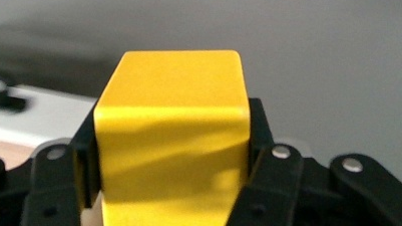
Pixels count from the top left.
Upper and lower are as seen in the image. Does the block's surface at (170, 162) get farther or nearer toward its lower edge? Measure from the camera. Farther
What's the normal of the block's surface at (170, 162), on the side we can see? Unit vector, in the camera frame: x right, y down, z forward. (-0.03, 0.52, -0.85)
